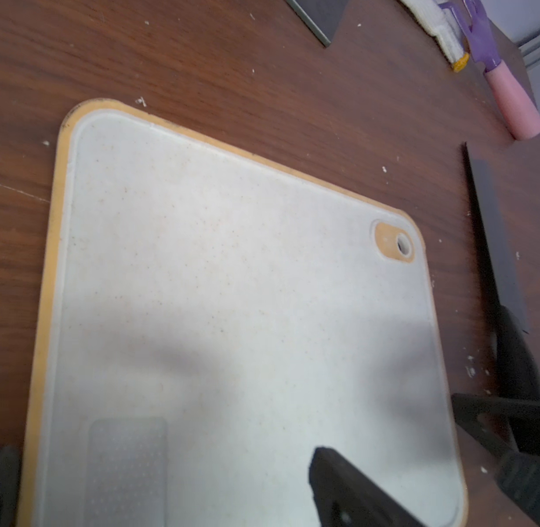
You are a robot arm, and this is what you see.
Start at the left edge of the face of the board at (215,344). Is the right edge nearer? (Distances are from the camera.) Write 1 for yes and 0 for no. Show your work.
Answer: Normal (right, down, forward): [0.69, -0.24, -0.69]
Result: 0
